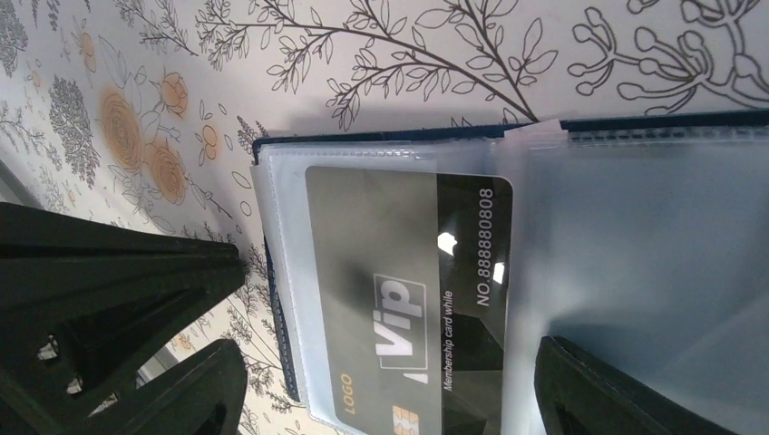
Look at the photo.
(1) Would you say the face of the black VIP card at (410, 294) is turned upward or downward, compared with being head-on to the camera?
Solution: Downward.
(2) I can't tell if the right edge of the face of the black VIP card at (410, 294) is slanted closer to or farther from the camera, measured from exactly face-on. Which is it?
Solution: Closer to the camera.
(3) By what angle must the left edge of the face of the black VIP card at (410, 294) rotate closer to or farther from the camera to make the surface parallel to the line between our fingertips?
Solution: Turn it 28 deg closer to the camera.
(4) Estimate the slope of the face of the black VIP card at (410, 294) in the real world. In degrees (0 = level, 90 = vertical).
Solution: 4 deg.
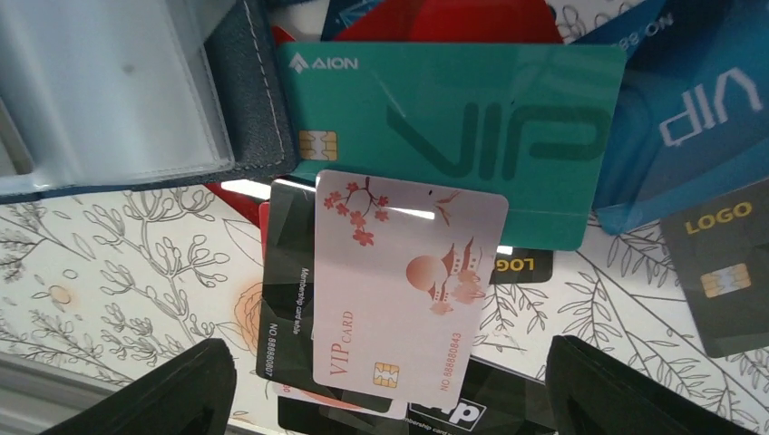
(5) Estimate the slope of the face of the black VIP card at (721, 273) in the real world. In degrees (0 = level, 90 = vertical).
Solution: 0 deg.
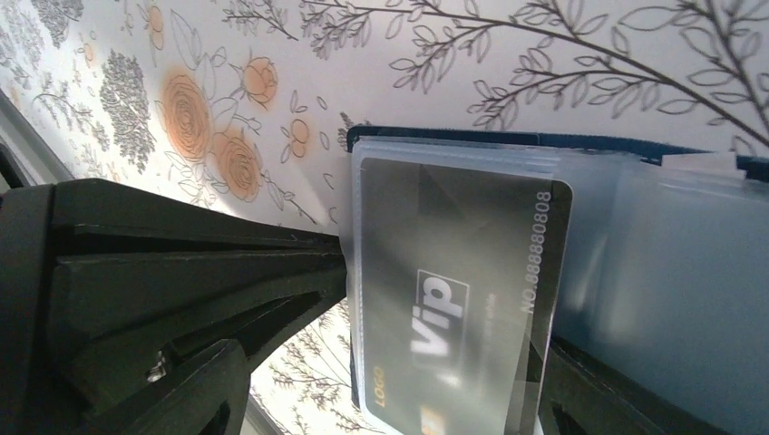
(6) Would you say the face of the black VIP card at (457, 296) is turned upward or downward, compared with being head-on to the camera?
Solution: Downward.
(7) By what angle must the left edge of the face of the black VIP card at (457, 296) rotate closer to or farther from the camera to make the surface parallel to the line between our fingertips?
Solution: Turn it 34 deg closer to the camera.
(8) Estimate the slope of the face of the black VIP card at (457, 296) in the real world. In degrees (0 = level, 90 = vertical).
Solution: 2 deg.
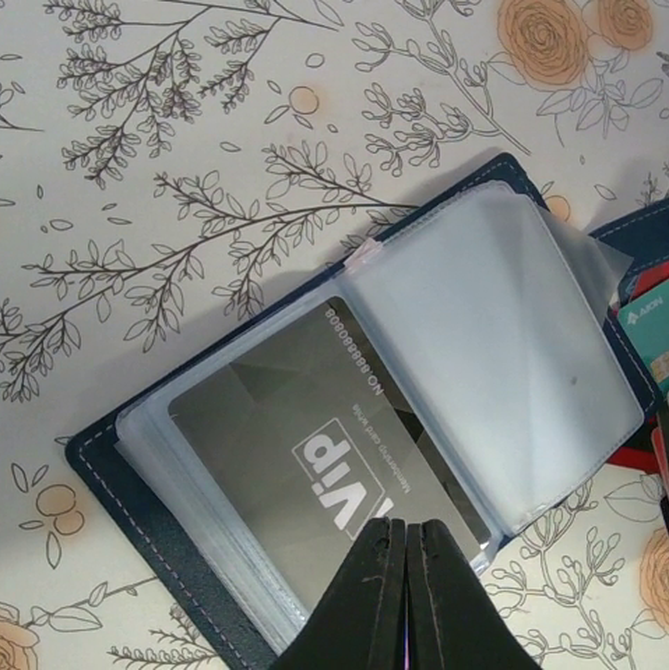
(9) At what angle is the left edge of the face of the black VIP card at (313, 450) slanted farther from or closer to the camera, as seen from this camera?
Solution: 16 deg closer to the camera.
